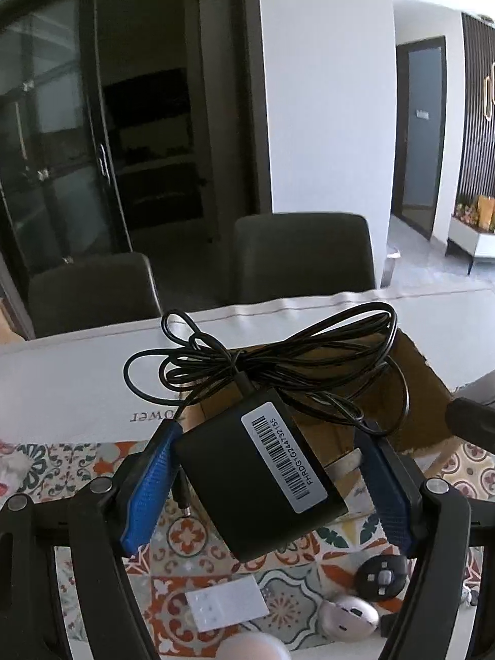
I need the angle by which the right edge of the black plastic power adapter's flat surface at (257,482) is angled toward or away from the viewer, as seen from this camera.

Toward by 6 deg.

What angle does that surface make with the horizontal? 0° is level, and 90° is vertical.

27 deg.

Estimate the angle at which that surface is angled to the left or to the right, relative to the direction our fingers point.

Left by 6 deg.

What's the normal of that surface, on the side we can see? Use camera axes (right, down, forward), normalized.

x=-0.13, y=-0.40, z=-0.91

